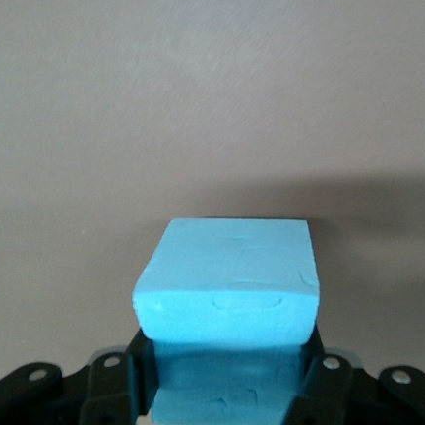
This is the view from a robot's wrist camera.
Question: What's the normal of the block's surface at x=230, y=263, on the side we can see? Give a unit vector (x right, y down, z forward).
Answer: (-0.02, -0.93, -0.38)

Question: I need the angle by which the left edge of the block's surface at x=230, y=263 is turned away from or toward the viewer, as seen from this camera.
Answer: 1° away

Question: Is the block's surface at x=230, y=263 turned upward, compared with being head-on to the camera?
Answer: yep

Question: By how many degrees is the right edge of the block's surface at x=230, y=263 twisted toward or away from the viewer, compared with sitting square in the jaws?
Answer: 2° away

